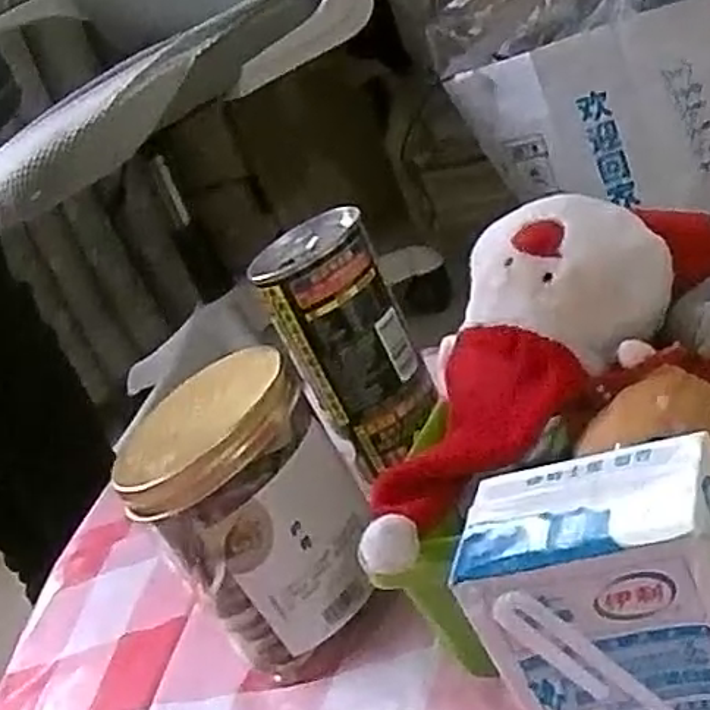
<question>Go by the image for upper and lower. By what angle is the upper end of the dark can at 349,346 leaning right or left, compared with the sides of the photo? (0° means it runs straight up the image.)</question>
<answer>left by 24°</answer>
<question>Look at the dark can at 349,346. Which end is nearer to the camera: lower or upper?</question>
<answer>upper</answer>
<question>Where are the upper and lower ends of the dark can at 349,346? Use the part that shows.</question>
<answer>298,225 and 405,466</answer>
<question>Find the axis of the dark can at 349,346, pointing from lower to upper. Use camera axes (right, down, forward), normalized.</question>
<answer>[-0.42, -0.84, -0.33]</answer>
